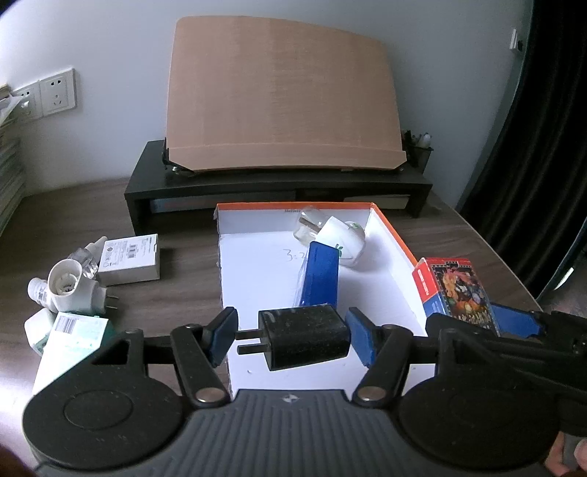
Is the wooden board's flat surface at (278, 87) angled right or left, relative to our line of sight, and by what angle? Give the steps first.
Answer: Normal (right, down, forward): (0.30, 0.10, -0.95)
Result: right by 16°
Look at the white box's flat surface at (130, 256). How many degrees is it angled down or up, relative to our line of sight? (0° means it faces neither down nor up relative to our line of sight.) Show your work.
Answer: Normal (right, down, forward): (0.14, -0.76, -0.64)
Result: up by 48°
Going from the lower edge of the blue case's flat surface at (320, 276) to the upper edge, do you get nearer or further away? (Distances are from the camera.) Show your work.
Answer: Normal (right, down, forward): (0.27, -0.70, -0.66)
Result: further away
